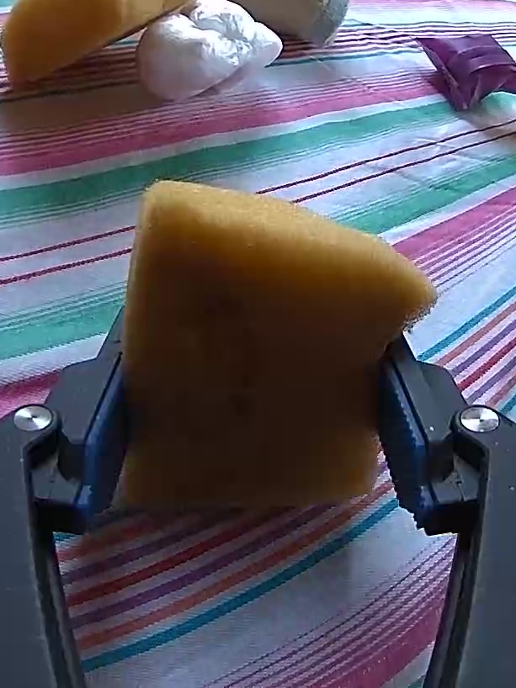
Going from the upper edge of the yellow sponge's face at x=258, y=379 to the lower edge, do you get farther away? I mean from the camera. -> yes
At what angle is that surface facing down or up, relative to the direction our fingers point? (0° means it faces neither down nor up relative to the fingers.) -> up by 5 degrees
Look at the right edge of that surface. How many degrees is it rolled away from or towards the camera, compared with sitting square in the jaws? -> away from the camera by 6 degrees
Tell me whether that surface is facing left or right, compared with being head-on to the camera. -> right
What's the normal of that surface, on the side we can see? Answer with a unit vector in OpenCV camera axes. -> (0.13, 0.46, -0.88)
